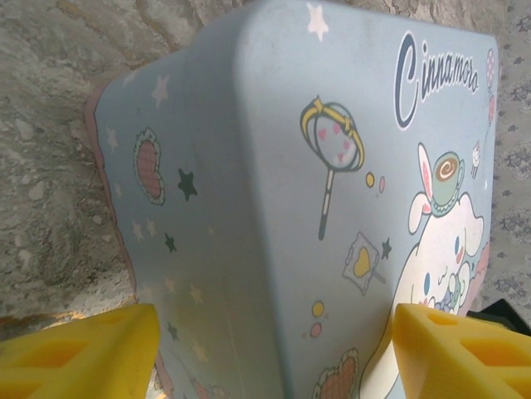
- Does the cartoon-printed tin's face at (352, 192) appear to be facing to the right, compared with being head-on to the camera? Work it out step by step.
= Normal (right, down, forward): [0.70, 0.09, -0.71]
Result: Yes
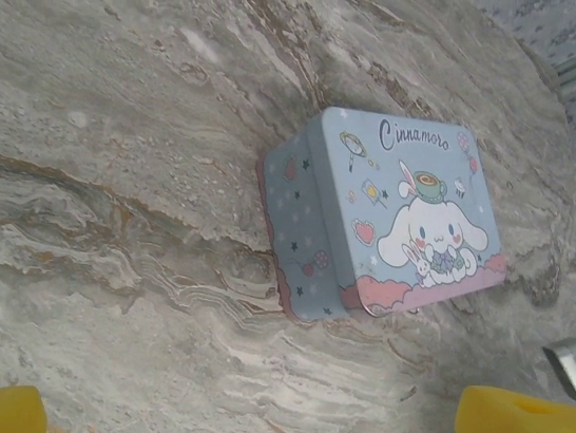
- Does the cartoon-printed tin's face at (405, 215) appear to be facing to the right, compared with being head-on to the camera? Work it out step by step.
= Normal (right, down, forward): [0.61, -0.26, -0.75]
Result: Yes
